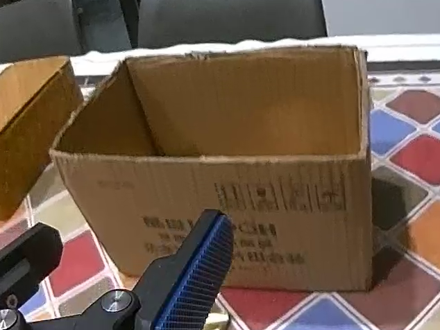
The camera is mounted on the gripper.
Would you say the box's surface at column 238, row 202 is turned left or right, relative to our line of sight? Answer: Left
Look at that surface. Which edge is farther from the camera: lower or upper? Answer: Lower
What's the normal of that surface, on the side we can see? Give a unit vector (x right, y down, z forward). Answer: (-0.26, 0.68, -0.69)
